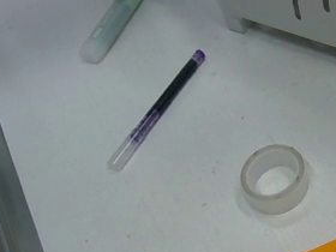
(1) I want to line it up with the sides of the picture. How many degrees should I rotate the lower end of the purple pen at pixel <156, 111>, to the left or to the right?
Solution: turn it to the right by 38 degrees
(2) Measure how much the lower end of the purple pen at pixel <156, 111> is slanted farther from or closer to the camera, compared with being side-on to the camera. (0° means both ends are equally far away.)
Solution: closer to the camera by 23 degrees
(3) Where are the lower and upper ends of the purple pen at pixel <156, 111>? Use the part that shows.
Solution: <111, 169> and <202, 52>
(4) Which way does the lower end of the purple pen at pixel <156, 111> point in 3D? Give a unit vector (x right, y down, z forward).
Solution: (-0.58, 0.73, -0.37)
